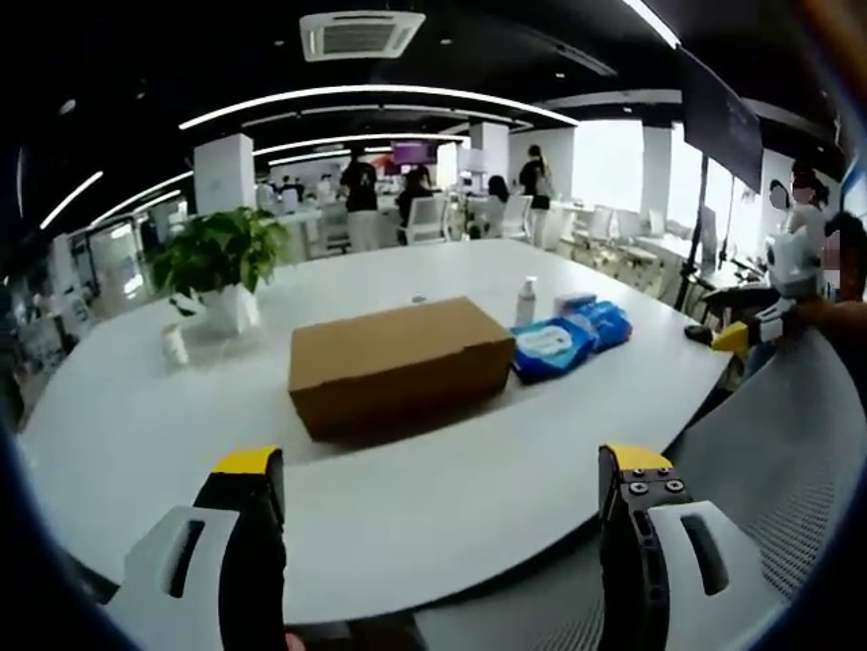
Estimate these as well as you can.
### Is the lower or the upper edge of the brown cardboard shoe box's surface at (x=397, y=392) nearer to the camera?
Upper

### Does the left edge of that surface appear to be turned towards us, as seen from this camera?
Yep

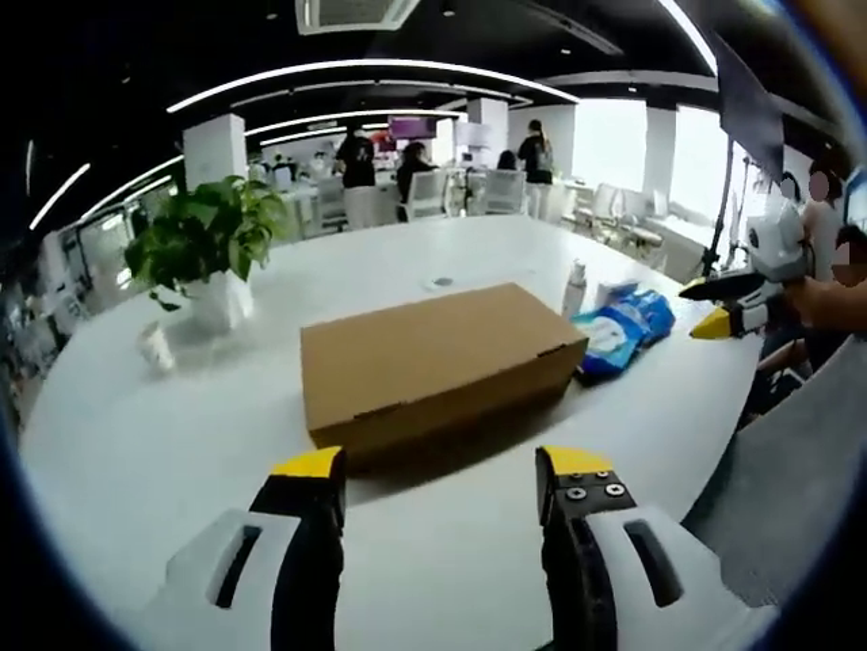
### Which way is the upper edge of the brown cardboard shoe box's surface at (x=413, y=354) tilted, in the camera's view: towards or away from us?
Away

